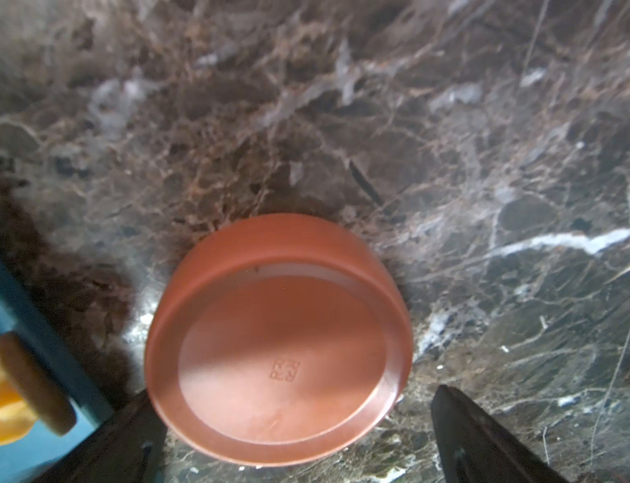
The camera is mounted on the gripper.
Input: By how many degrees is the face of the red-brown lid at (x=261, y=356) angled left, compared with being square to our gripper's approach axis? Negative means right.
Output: -7
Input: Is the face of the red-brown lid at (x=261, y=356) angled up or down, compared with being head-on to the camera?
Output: Down
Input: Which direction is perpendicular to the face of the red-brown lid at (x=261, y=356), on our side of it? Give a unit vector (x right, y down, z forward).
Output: x=0.17, y=0.39, z=-0.90
